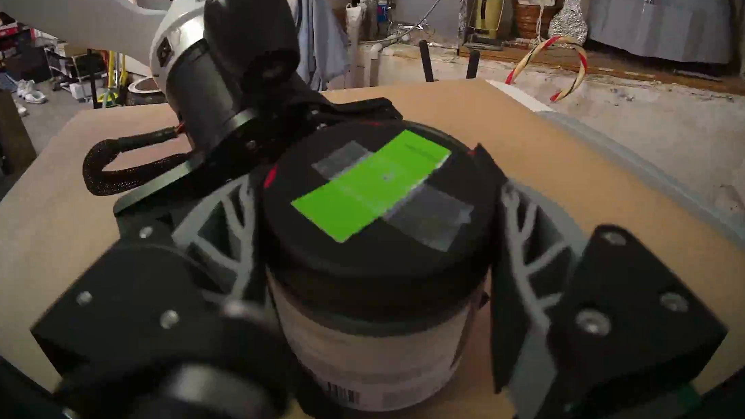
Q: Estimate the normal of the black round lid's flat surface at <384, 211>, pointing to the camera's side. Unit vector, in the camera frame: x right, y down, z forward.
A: (0.00, -0.64, -0.77)
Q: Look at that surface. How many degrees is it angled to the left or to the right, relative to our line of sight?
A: to the right by 2 degrees
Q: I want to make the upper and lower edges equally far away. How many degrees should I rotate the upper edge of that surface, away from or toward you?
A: turn it toward me by 40 degrees
